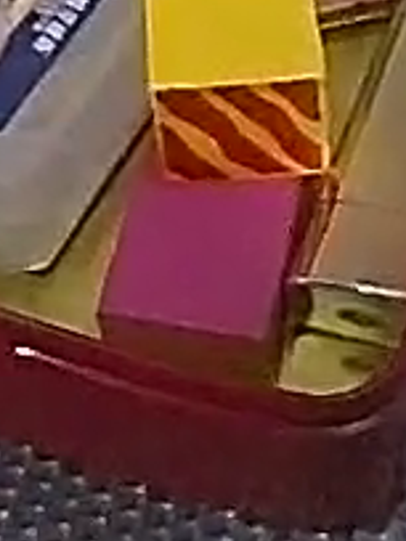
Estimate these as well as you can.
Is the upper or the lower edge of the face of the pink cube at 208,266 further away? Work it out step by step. Normal (right, down, forward): x=-0.07, y=-0.39, z=-0.92
Result: upper
